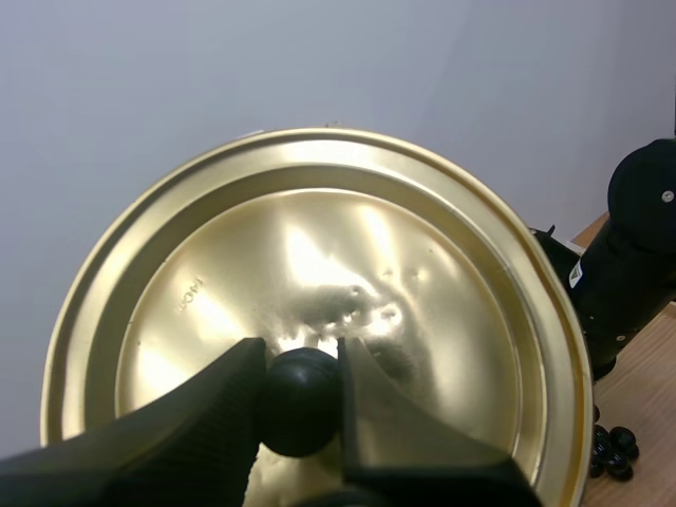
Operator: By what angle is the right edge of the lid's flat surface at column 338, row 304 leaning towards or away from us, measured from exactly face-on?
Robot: 5° towards us
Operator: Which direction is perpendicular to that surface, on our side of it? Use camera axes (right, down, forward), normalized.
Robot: x=-0.08, y=-0.14, z=-0.99
